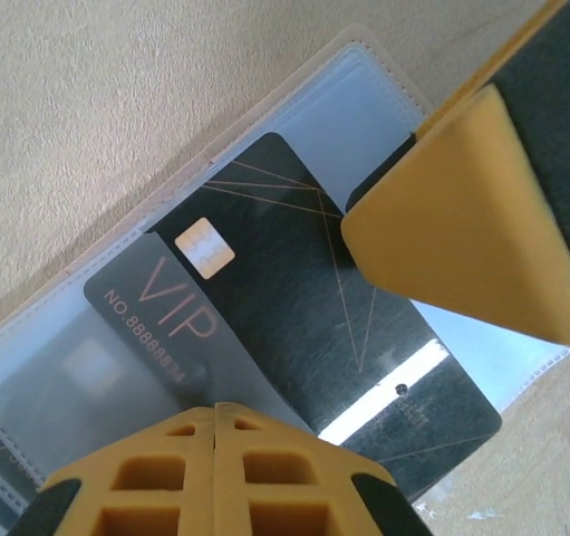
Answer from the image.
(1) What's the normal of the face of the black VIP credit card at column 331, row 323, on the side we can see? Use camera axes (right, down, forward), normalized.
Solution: [0.26, -0.01, -0.97]
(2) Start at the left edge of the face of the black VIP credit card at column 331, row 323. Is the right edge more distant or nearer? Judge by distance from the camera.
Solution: more distant
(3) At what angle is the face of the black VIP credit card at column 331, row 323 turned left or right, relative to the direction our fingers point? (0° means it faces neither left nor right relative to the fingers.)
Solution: 6° right
